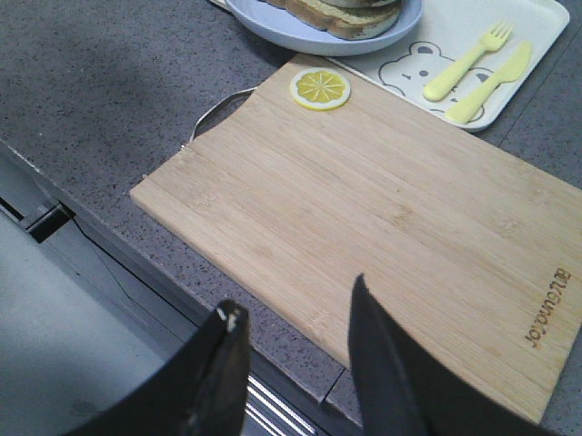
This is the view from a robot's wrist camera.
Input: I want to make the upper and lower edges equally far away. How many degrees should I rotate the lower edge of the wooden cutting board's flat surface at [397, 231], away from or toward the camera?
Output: turn it away from the camera by 31°
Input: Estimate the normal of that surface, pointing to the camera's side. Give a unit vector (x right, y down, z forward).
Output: x=0.03, y=-0.53, z=-0.85
